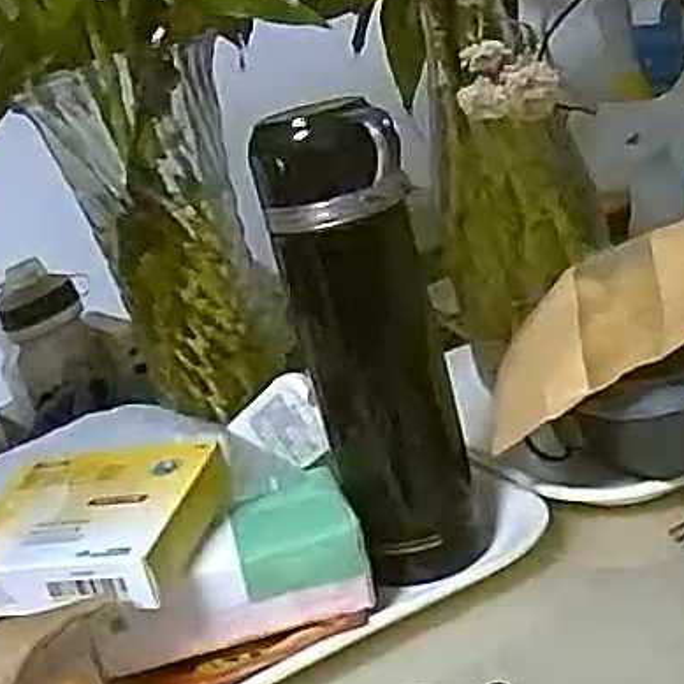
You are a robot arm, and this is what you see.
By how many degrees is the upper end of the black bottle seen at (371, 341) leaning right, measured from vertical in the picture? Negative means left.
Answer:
-15
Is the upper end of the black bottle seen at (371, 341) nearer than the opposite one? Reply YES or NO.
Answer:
YES
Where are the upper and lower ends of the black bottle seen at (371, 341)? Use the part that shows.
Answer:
(308, 105) and (434, 580)
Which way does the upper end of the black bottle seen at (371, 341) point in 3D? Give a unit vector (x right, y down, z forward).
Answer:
x=-0.25, y=-0.93, z=-0.27
